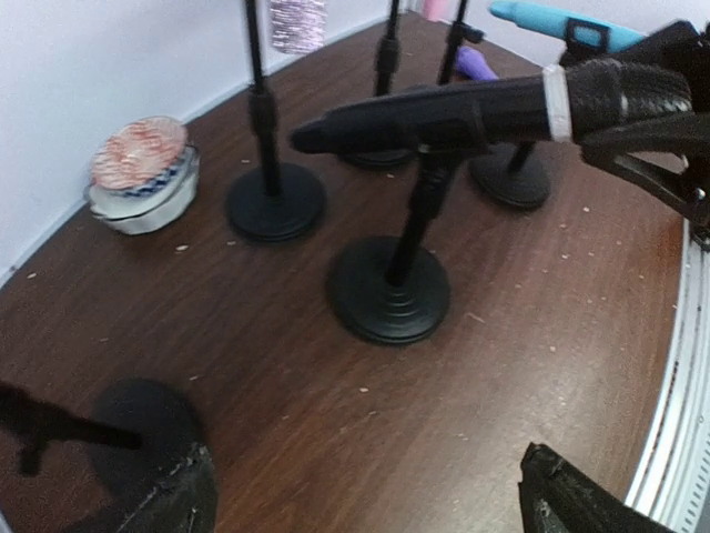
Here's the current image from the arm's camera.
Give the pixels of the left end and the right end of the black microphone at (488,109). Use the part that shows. (292,145) and (691,100)
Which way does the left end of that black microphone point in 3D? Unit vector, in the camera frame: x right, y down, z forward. [-0.81, -0.03, 0.59]
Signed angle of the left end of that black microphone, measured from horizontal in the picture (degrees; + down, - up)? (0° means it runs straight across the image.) 6
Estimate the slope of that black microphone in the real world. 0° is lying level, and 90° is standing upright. 32°.
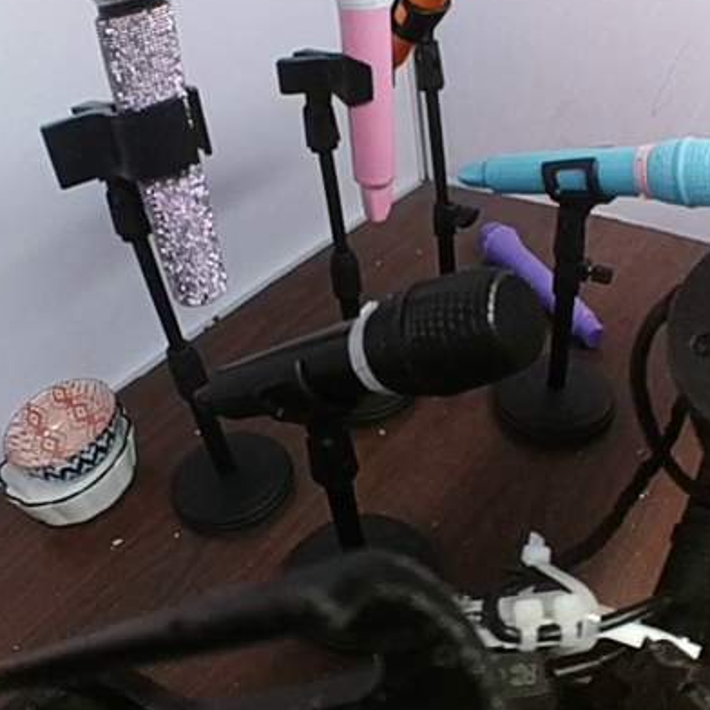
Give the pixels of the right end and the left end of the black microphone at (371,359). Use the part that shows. (543,310) and (199,408)
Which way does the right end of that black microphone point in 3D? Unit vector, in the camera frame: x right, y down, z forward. [0.64, -0.19, -0.74]
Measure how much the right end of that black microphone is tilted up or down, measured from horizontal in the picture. Up by 16°.
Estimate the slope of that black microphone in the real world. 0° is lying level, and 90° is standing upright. 30°.
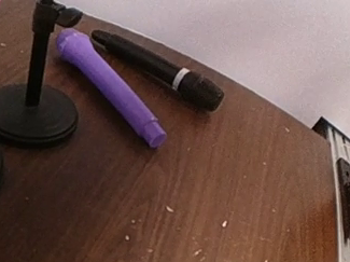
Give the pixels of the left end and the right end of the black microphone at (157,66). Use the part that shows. (91,33) and (220,104)
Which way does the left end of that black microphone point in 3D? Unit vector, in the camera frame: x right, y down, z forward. [-0.81, -0.53, 0.25]
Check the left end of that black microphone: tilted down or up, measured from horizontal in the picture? Up.
